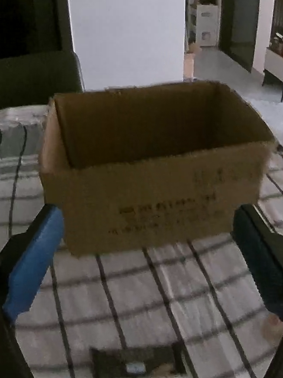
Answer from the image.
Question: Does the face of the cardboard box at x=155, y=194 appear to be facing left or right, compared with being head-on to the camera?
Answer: Right.

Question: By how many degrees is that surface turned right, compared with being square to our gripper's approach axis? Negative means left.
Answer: 11

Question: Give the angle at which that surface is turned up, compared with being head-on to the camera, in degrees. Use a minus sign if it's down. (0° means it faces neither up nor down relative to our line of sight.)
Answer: -50

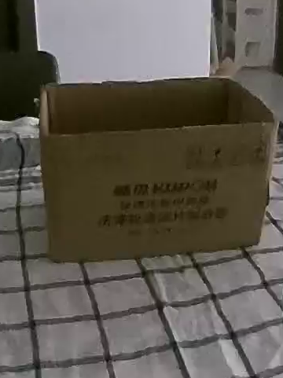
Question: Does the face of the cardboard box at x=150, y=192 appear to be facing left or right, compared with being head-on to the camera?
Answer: Right.

